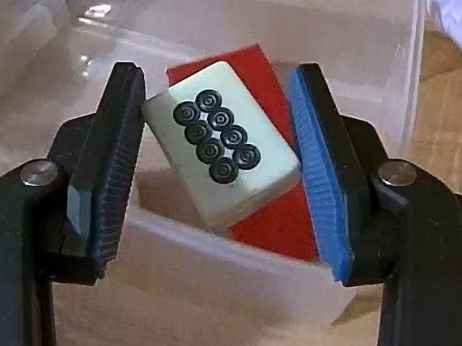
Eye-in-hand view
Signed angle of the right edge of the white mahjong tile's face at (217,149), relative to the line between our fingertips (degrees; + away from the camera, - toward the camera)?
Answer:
-3
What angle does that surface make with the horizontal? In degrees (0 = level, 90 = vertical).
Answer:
16°
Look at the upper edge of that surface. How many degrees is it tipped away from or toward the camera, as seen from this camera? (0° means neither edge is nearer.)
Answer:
away by 18°
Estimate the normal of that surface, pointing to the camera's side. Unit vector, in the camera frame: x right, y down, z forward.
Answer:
x=-0.01, y=-0.27, z=-0.96
